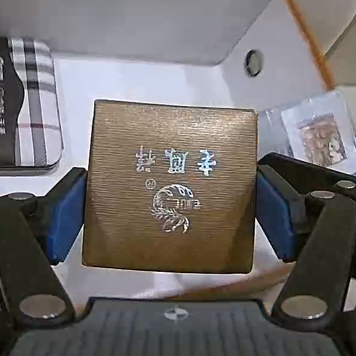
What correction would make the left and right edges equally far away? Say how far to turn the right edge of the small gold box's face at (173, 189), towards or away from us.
turn it towards us by 3 degrees
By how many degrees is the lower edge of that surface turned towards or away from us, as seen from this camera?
away by 1 degree
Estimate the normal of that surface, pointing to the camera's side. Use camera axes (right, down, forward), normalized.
x=0.07, y=0.00, z=-1.00
